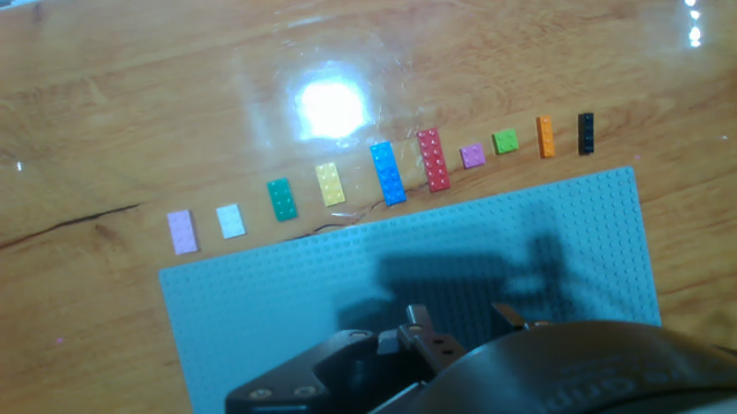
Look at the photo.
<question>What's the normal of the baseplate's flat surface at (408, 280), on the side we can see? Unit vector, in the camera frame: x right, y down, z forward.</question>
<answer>(0.02, 0.05, -1.00)</answer>
